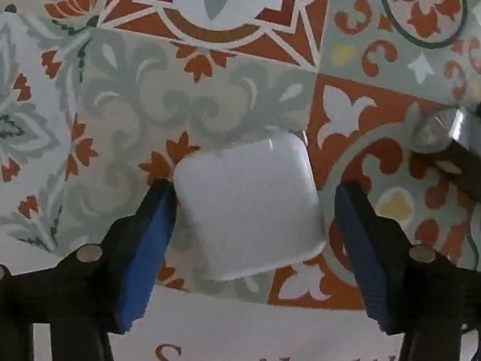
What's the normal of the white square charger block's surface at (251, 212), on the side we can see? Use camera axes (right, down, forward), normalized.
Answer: [0.03, 0.20, -0.98]
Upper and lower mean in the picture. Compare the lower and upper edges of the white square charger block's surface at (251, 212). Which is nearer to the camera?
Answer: the upper edge
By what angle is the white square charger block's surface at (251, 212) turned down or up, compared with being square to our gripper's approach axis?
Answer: up by 17°
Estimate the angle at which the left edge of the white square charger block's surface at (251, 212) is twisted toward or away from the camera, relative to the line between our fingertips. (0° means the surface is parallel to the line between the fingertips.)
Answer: toward the camera by 3°
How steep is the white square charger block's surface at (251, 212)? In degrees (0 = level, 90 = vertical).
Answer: 2°
